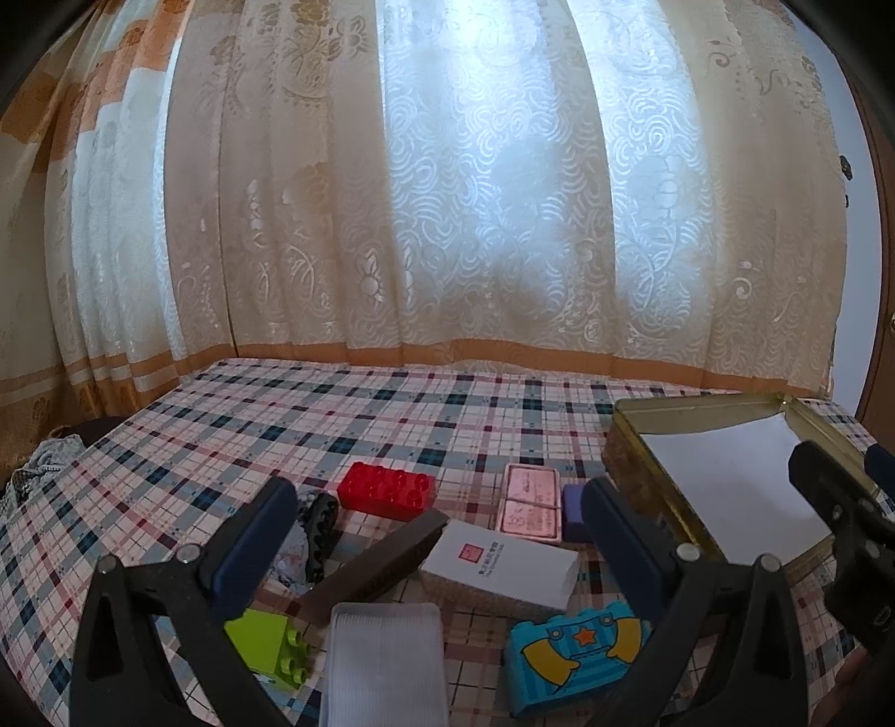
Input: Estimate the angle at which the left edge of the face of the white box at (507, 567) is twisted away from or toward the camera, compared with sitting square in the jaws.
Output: 2° away
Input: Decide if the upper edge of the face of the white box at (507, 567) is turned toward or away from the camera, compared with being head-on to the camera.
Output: away
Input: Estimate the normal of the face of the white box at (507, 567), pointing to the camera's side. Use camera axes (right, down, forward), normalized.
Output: x=-0.01, y=-0.93, z=-0.37
